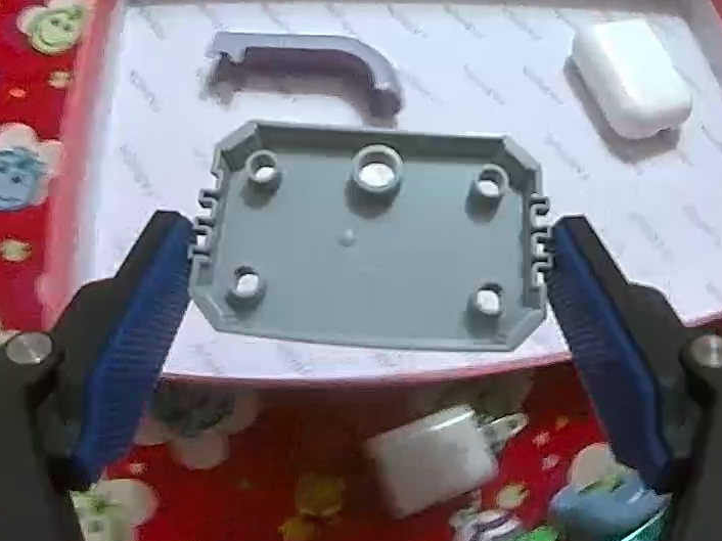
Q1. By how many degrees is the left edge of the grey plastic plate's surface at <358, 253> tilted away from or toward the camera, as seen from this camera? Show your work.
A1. Normal (right, down, forward): (-0.04, -0.22, -0.97)
Result: 2 degrees away

